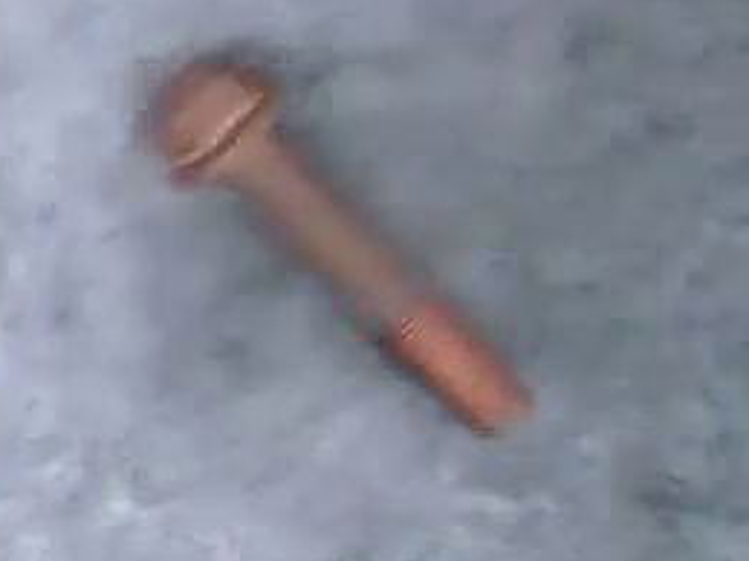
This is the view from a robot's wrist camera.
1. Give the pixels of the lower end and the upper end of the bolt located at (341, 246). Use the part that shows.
(515, 424) and (174, 74)
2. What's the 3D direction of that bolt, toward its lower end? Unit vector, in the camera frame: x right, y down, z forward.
[0.58, 0.63, 0.51]
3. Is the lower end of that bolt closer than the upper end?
No
